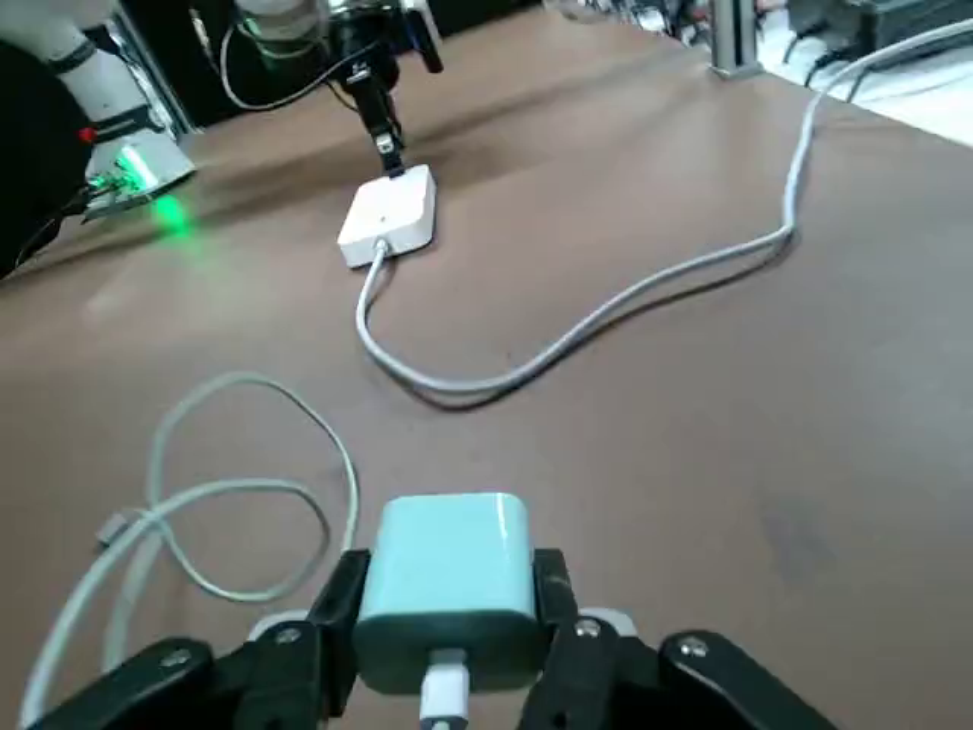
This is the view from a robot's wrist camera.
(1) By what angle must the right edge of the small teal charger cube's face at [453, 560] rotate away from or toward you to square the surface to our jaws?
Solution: Turn it away from me by 2°.
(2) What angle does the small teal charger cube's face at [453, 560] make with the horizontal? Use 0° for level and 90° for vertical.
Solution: 19°.
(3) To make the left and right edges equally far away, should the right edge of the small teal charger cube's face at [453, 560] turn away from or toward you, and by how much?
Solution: Turn it away from me by 6°.
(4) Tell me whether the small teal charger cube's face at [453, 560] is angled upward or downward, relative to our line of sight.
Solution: Up.
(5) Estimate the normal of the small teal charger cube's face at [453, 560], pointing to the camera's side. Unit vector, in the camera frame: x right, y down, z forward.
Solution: (-0.04, -0.91, -0.42)
